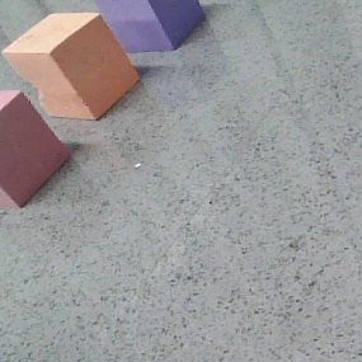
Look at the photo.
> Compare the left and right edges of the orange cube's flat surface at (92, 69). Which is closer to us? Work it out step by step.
Normal (right, down, forward): x=0.67, y=0.09, z=-0.74
Result: left
